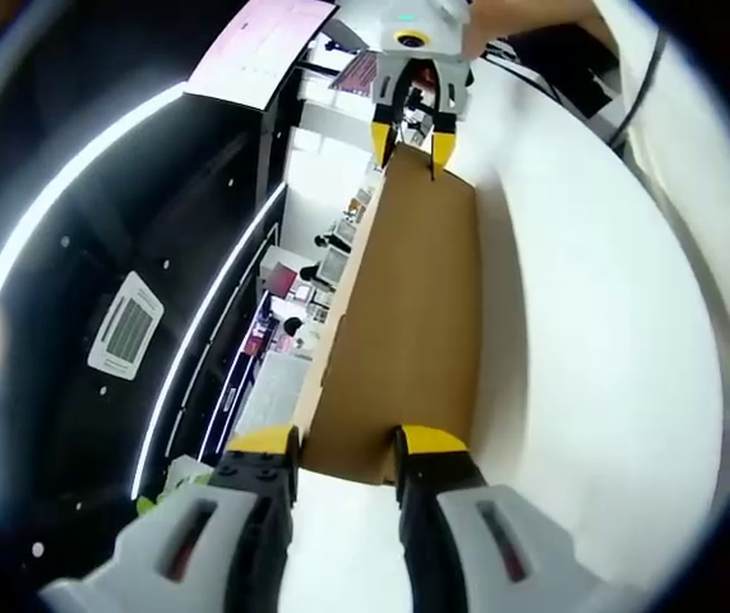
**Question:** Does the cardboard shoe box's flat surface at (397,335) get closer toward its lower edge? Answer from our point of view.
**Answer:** yes

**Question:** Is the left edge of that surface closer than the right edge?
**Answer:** yes

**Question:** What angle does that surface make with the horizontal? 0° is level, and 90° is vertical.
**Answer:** 88 degrees

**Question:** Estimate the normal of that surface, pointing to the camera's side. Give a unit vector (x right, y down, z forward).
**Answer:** (0.39, -0.39, -0.83)

